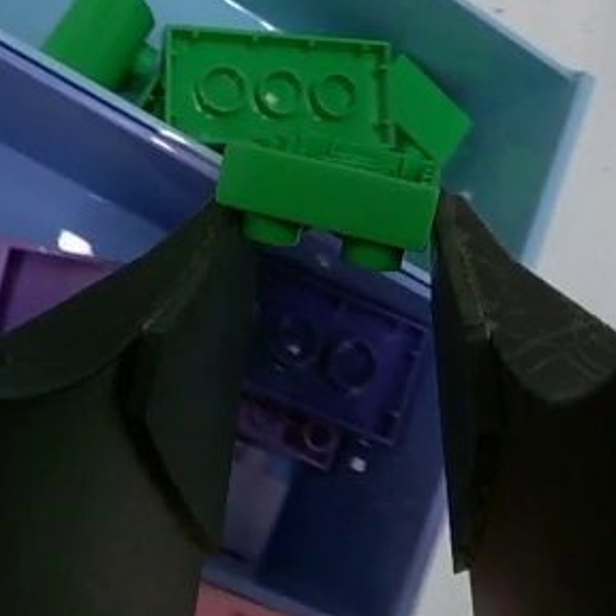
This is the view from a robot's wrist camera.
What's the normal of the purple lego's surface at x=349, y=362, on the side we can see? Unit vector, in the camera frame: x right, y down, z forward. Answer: x=0.20, y=-0.01, z=-0.98
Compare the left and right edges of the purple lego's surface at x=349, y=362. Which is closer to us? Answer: left
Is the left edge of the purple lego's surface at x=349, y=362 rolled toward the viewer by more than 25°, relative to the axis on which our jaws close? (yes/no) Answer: no
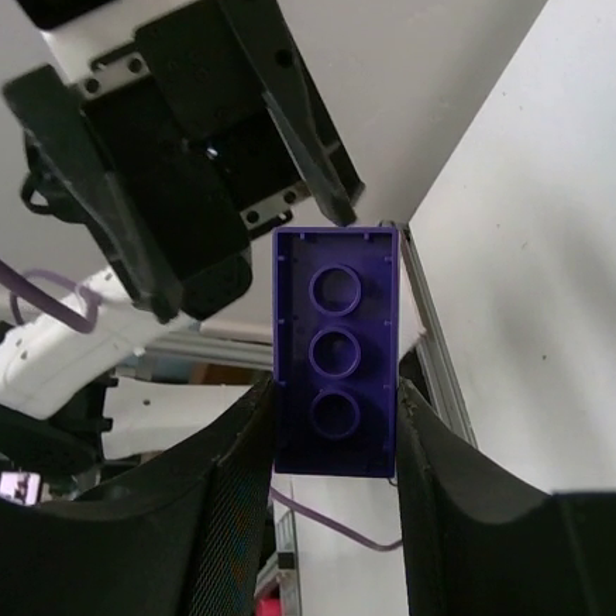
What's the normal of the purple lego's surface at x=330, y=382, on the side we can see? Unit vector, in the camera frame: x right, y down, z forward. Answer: x=-0.16, y=-0.01, z=-0.99
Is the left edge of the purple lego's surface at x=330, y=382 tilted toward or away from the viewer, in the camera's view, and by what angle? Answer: 7° away
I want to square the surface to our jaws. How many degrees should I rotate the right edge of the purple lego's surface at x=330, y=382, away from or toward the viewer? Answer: turn it 3° away from the viewer
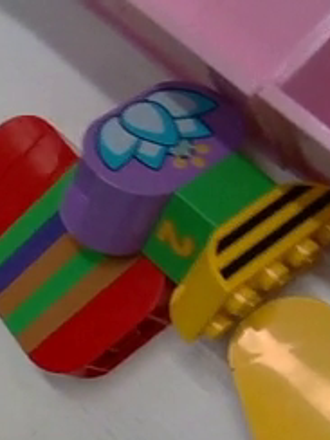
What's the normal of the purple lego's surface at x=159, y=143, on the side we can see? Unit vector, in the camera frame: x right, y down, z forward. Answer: x=0.31, y=-0.63, z=-0.71
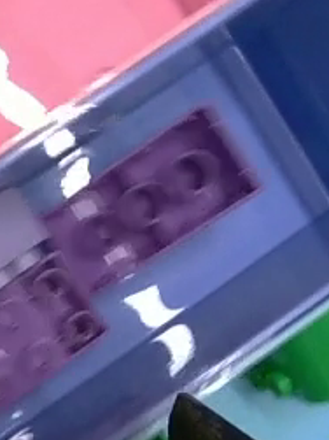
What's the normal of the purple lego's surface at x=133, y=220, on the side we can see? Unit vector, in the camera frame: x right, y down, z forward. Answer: x=0.10, y=0.09, z=-0.99
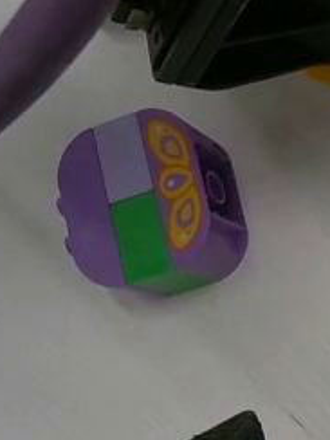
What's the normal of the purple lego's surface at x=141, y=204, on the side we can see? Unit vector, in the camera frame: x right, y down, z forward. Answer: x=-0.53, y=-0.20, z=-0.83
